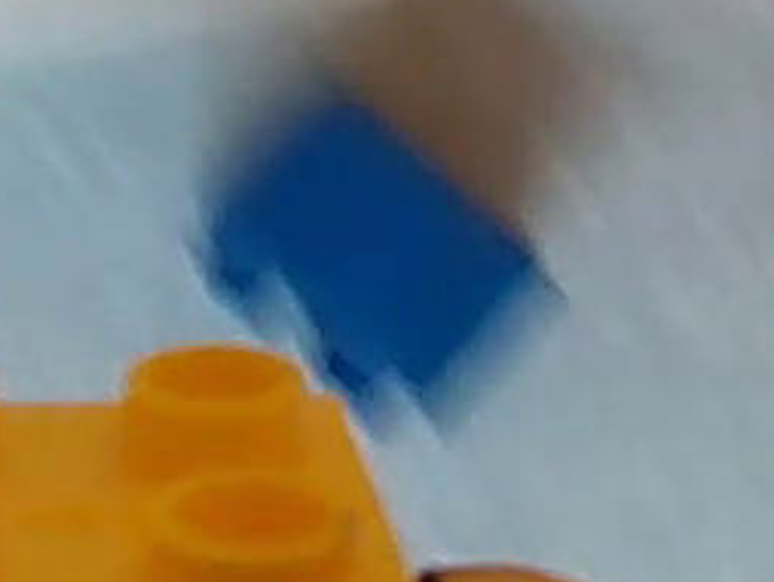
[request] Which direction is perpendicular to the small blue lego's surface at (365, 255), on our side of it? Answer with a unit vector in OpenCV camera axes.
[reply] [0.15, 0.03, -0.99]
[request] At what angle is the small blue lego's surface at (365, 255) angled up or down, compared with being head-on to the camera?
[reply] 1° down
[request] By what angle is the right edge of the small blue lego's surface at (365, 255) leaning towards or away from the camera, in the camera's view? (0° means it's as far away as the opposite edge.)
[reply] 8° away from the camera
